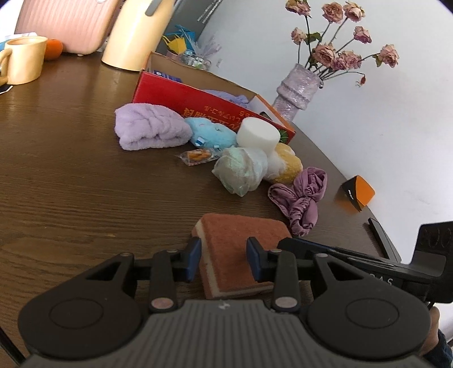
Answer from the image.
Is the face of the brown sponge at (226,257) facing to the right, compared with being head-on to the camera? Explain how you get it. Normal (right, down, forward): [0.33, -0.69, -0.64]
Result: Yep
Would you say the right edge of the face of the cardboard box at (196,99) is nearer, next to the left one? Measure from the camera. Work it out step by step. Normal (right, down, forward): [0.26, 0.71, -0.66]
Result: Nope
